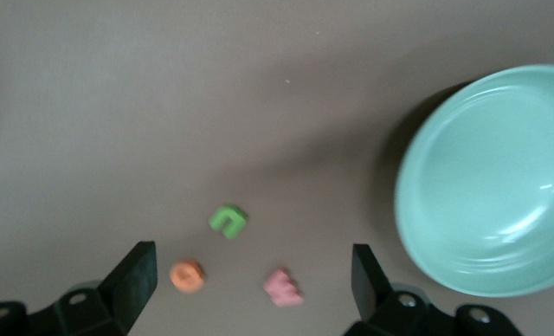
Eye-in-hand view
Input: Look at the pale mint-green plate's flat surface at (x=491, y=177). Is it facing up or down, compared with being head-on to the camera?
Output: Down
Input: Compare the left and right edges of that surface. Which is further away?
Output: Right
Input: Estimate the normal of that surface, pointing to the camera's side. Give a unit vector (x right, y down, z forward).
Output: (0.07, 0.34, -0.94)
